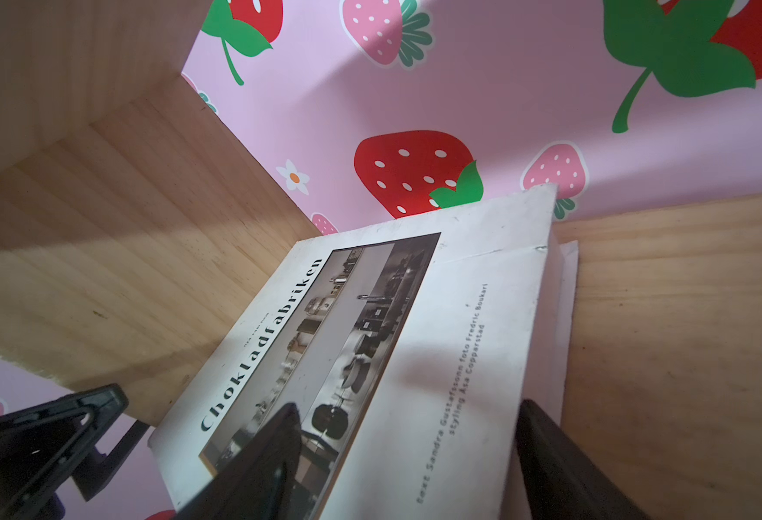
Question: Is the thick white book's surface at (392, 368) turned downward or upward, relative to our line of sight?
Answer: Up.

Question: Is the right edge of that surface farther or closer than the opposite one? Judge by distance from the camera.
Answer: Closer.

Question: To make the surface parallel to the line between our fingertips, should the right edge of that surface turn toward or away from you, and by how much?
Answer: Turn it away from me by 30°.

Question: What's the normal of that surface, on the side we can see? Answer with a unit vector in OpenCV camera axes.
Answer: (-0.55, -0.63, -0.55)

